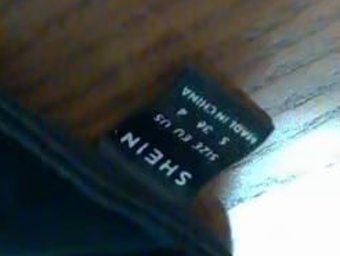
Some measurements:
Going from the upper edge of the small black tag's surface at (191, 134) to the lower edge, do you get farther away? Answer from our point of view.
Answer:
yes
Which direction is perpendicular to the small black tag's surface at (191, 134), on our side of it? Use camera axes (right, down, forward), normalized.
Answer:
x=-0.02, y=0.48, z=-0.87
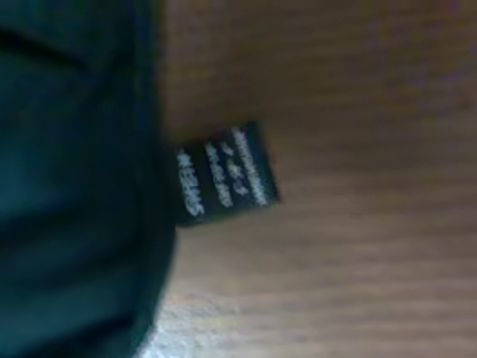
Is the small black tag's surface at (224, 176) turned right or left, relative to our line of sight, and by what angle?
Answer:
5 degrees right
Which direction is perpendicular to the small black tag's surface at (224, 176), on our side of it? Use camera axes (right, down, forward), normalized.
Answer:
x=0.11, y=-0.03, z=-0.99
